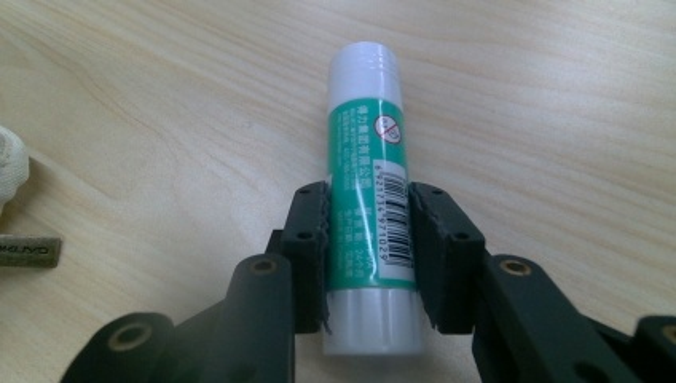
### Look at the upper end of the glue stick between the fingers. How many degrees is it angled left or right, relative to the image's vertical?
Left by 2°

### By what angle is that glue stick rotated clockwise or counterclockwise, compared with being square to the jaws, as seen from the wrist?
0°

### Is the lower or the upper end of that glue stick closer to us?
Lower

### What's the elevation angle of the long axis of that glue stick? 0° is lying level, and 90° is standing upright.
4°

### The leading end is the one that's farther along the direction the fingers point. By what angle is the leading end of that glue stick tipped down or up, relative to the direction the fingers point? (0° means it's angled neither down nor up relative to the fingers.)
Up by 49°

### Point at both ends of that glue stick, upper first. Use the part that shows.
(361, 42) and (373, 353)

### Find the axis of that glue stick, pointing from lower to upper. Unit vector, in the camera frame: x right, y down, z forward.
[0.00, -0.92, 0.39]

